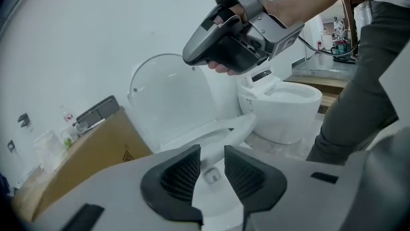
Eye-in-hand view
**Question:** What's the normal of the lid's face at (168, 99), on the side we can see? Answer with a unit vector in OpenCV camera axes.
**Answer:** [0.33, 0.28, -0.90]

